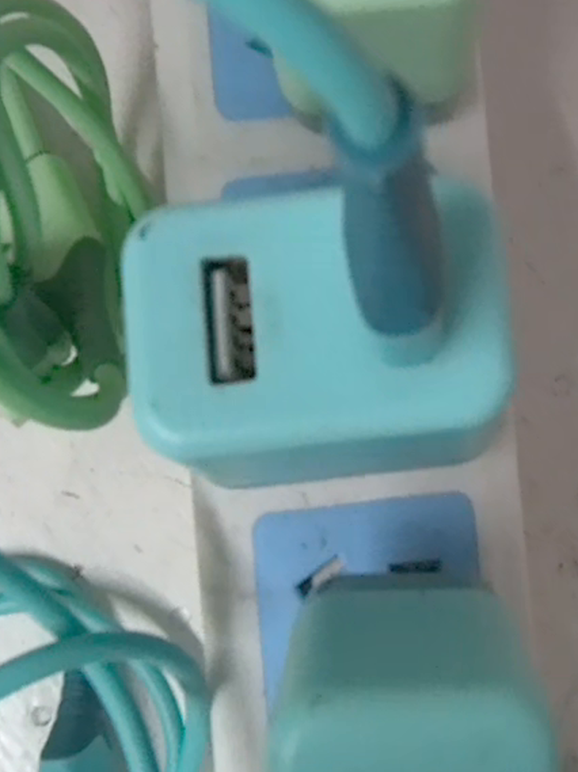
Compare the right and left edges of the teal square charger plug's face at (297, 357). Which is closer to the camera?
right
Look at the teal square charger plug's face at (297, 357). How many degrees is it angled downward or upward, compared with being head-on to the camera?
up by 4°
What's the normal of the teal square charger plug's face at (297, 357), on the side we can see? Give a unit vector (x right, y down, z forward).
(-0.16, -0.05, -0.99)
